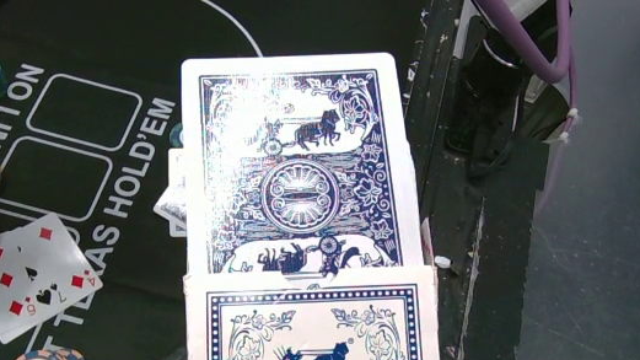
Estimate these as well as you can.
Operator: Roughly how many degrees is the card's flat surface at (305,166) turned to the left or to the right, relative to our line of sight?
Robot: right by 1 deg
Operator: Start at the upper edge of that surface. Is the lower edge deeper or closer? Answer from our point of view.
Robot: closer
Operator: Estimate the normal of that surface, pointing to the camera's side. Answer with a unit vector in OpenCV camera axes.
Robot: (0.04, -0.45, -0.89)
